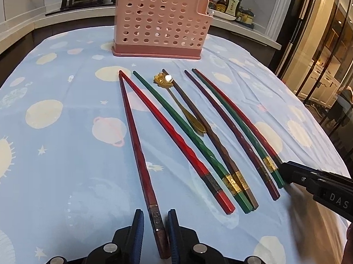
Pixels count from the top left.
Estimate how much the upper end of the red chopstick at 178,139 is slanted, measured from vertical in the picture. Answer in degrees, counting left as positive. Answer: 38
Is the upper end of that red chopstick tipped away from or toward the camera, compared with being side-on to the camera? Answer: Away from the camera
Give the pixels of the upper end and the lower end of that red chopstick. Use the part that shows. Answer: 119,71 and 232,212
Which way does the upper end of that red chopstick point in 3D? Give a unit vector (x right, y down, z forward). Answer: (-0.54, -0.67, 0.51)
